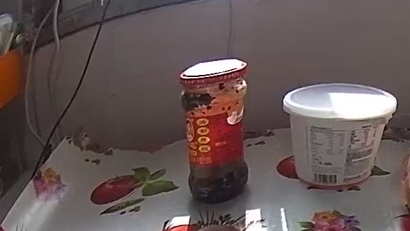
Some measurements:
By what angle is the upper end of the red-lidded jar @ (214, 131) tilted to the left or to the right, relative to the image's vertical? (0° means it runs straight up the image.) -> 4 degrees to the left
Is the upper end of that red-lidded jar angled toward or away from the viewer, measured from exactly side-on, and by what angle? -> 19 degrees toward the viewer
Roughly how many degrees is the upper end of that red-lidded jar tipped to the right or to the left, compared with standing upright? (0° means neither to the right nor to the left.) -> 0 degrees
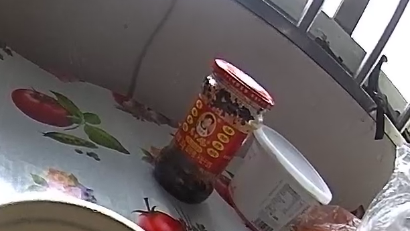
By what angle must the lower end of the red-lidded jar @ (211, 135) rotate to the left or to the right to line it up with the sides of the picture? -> Turn it 33 degrees to the right
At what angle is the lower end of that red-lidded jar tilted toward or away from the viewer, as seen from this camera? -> 17 degrees away from the viewer
